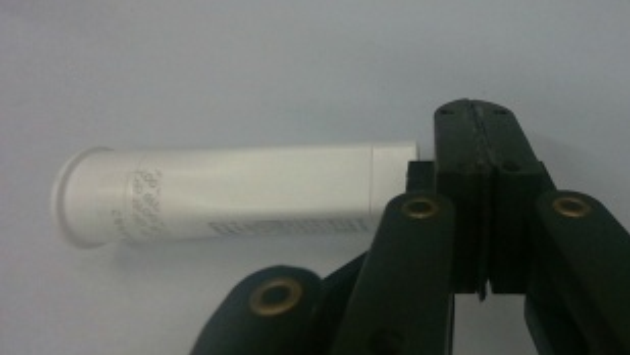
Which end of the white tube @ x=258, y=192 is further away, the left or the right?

left

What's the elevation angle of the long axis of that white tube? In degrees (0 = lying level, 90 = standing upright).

3°

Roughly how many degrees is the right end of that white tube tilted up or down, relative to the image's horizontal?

4° up

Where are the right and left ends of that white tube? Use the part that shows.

x=417, y=181 and x=52, y=205

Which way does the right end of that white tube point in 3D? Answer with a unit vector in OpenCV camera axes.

[0.97, -0.05, -0.25]

